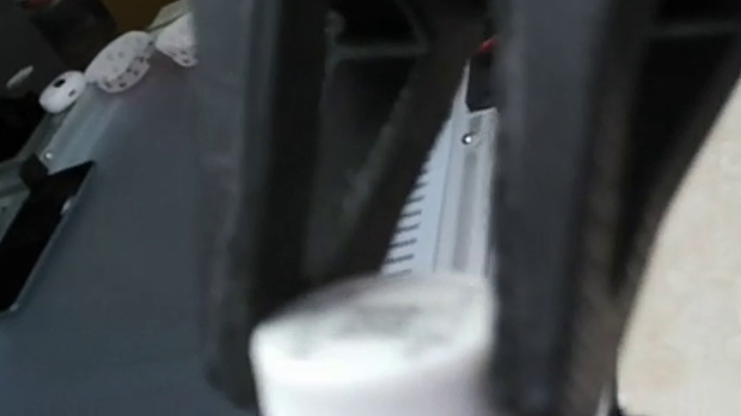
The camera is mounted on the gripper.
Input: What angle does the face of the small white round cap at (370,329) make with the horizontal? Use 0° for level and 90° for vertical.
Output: 26°
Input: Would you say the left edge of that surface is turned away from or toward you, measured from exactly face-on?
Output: away
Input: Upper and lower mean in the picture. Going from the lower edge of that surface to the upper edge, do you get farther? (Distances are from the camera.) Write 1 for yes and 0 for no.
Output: 1
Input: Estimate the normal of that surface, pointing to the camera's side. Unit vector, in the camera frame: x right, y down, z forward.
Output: x=-0.19, y=-0.92, z=-0.34
